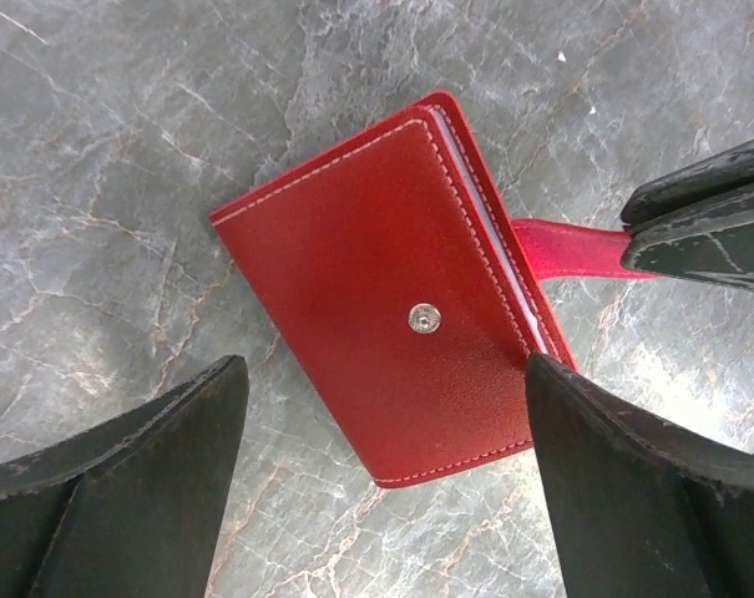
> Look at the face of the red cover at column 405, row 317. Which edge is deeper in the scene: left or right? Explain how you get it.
Normal (right, down, forward): (-0.20, 0.36, -0.91)
Result: the left edge
